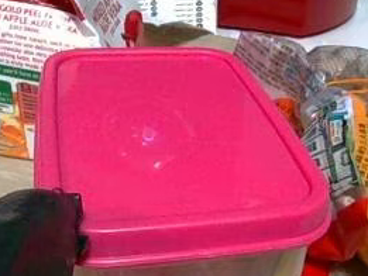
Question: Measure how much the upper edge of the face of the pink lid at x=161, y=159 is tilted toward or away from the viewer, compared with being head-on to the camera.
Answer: away by 57 degrees

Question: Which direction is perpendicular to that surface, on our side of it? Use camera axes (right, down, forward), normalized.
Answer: x=0.03, y=-0.86, z=-0.52

